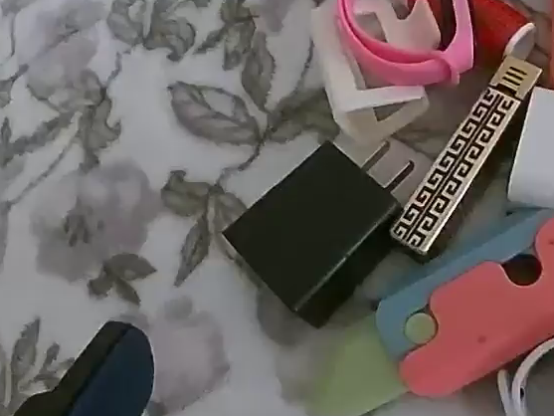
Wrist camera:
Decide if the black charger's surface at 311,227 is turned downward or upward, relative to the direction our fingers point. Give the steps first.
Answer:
Normal (right, down, forward): (-0.31, -0.37, -0.87)
Fingers: (0.19, -0.35, 0.92)
Result: upward
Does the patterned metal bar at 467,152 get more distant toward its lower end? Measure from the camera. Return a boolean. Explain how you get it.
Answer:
Ends: lower 404,249; upper 529,55
Axis, upper to lower (right, down, forward): (-0.58, 0.81, -0.07)
Result: false
